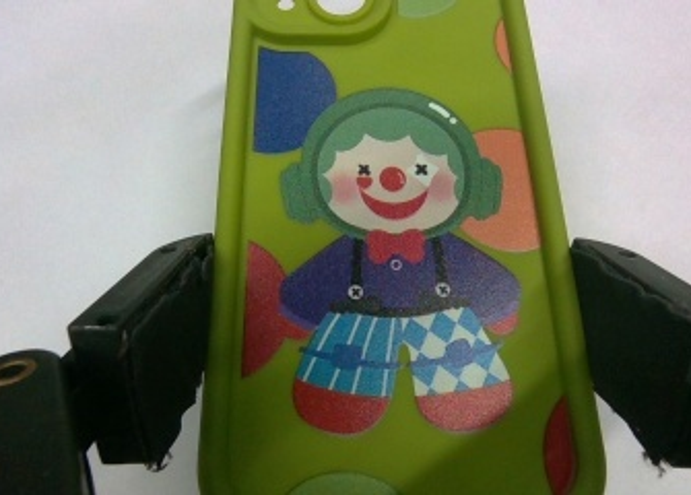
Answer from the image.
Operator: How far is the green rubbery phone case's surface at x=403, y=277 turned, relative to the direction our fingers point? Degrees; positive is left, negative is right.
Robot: -1
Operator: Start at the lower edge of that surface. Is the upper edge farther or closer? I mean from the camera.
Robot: farther
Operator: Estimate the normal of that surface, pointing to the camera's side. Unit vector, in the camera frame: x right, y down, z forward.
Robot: x=0.01, y=-0.31, z=-0.95
